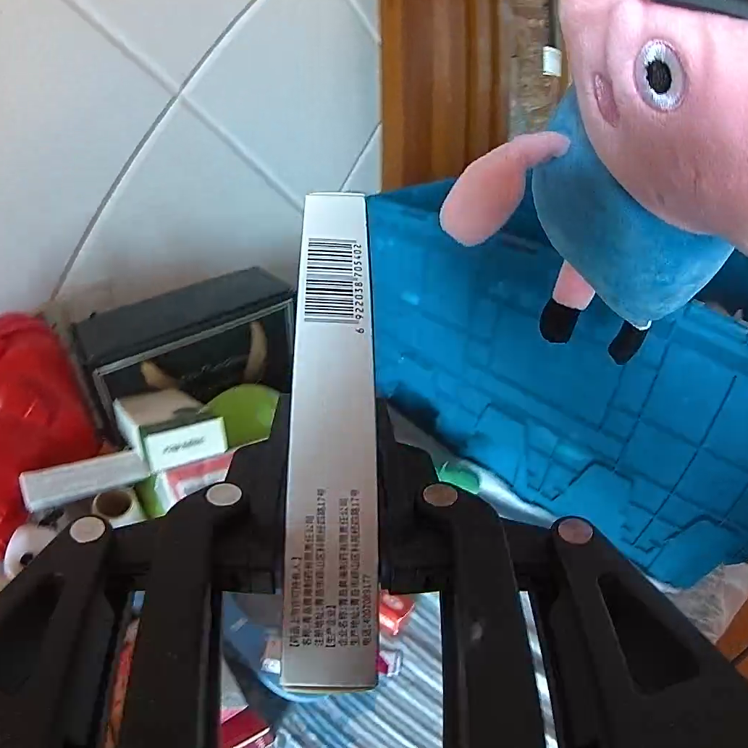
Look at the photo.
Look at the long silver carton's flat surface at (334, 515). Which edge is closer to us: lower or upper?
Lower
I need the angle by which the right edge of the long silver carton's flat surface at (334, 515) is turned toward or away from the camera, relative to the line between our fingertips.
Toward by 1 degree
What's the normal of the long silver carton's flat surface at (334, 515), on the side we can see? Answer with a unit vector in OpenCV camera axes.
x=0.08, y=-0.48, z=-0.88
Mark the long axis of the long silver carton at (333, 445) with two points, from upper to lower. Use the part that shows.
(331, 192) and (332, 691)
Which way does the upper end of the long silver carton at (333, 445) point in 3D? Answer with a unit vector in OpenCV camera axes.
x=-0.05, y=-0.89, z=0.46
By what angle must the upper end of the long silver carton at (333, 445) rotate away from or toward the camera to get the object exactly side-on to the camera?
Turn it toward the camera by 26 degrees
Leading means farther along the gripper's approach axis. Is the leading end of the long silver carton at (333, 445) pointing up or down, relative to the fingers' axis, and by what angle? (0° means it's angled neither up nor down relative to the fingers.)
Up by 37 degrees
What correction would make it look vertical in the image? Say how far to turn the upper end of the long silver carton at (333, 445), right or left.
0 degrees
